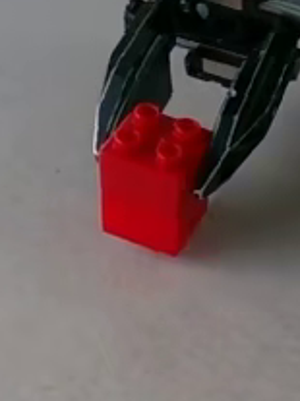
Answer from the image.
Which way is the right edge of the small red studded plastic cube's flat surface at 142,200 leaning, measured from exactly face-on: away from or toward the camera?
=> toward
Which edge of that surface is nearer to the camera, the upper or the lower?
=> upper
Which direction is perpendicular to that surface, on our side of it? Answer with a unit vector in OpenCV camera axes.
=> [-0.44, 0.49, -0.75]
